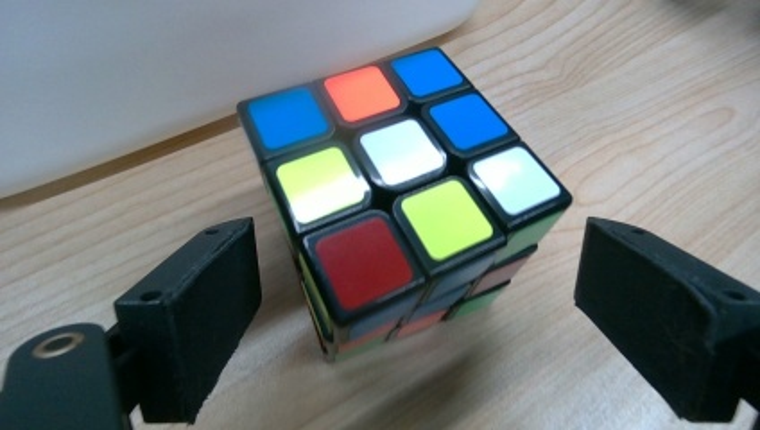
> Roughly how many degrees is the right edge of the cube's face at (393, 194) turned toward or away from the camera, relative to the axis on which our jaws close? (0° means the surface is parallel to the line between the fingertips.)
away by 4 deg
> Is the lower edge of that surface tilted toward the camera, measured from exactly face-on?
yes
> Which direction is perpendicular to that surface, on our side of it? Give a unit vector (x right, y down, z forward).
[0.07, -0.47, -0.88]
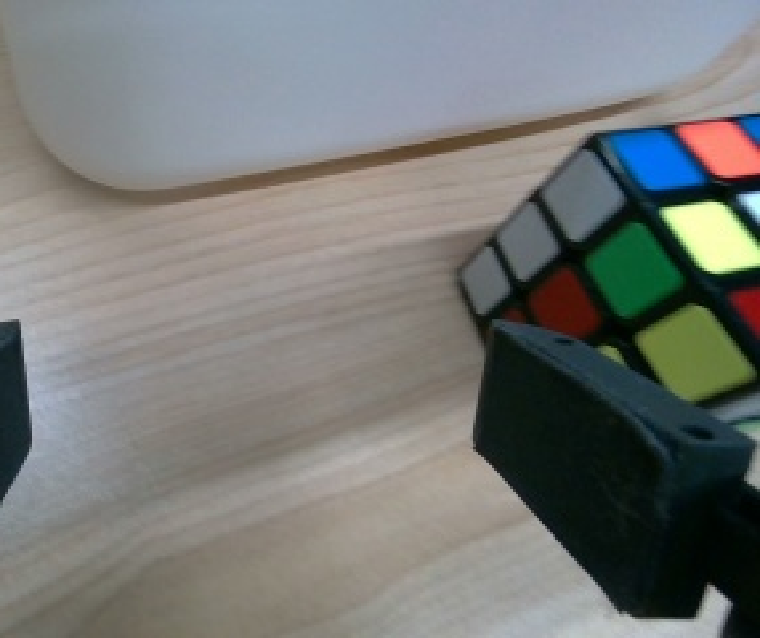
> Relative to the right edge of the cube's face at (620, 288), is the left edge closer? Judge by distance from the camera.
no
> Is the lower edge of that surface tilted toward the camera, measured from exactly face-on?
no
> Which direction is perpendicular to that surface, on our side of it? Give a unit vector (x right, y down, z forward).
[-0.86, 0.16, -0.49]
